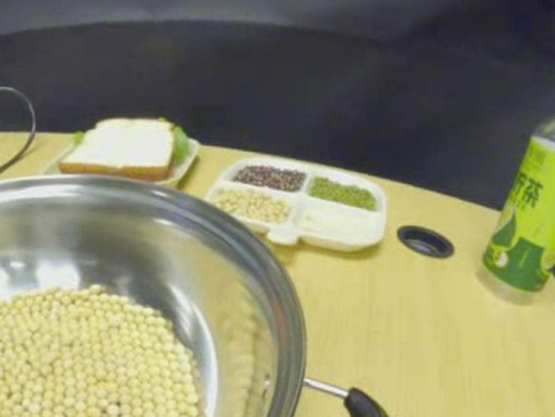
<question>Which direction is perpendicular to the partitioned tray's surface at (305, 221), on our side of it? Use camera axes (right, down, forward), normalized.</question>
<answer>x=0.15, y=-0.88, z=-0.44</answer>
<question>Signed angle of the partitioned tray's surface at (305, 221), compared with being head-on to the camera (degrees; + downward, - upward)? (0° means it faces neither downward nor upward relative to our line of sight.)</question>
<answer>-62</answer>
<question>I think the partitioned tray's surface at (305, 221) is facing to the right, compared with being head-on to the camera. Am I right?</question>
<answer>yes</answer>
